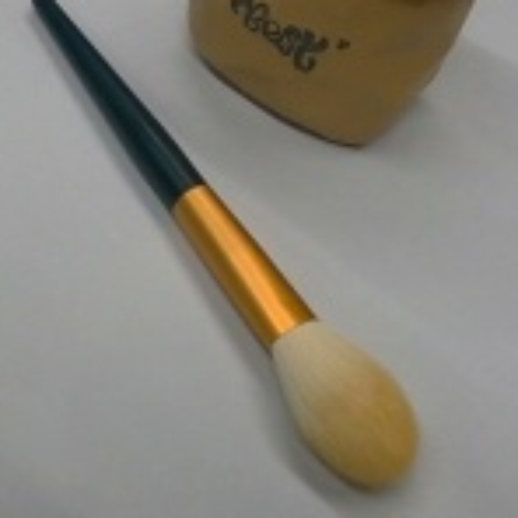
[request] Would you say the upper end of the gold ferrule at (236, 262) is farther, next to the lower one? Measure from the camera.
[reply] Yes.
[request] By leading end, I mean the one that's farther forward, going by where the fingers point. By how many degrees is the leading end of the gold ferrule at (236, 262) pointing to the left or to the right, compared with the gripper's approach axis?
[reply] 34 degrees left.
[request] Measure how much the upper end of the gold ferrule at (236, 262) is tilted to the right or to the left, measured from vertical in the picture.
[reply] 37 degrees left.
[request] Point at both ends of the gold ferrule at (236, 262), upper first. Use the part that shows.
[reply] (184, 194) and (290, 334)
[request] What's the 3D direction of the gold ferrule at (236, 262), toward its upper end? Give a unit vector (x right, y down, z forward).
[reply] x=-0.58, y=-0.73, z=0.36
